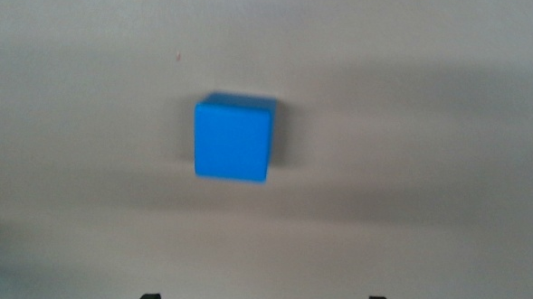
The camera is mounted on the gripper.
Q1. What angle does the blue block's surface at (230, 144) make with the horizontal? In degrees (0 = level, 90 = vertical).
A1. 1°

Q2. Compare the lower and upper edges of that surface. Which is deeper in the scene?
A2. The lower edge

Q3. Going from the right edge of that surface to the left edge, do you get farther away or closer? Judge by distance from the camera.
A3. Farther away

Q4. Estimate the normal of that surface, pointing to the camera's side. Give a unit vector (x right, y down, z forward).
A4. [-0.09, 0.31, -0.95]

